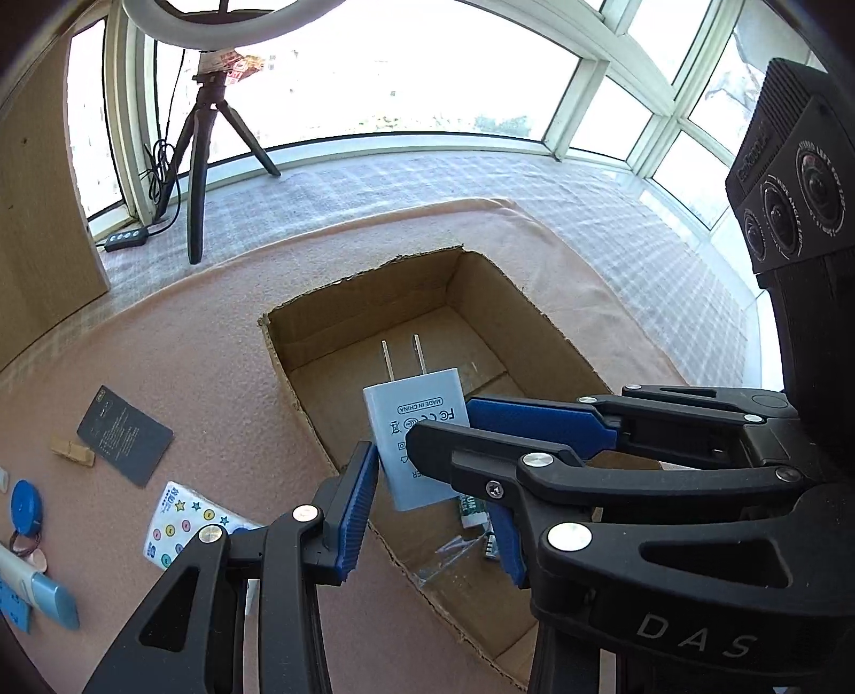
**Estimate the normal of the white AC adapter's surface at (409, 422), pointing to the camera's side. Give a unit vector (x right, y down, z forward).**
[0.17, -0.29, -0.94]

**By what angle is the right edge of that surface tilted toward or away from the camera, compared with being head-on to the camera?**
Away by 6°

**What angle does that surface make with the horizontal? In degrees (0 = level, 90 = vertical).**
19°

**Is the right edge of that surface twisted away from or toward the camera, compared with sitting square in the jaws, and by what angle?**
Away by 9°

